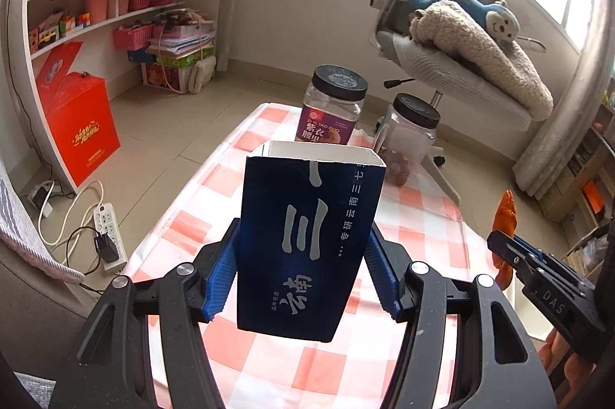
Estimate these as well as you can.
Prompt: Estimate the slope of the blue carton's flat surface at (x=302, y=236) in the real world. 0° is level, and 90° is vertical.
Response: 56 deg

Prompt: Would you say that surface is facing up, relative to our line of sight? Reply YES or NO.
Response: NO

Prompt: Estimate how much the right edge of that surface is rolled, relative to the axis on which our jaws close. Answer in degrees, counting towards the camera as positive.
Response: 2

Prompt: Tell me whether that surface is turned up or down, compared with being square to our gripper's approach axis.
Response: up

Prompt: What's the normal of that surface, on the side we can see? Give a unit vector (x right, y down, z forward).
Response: [0.00, 0.29, -0.96]

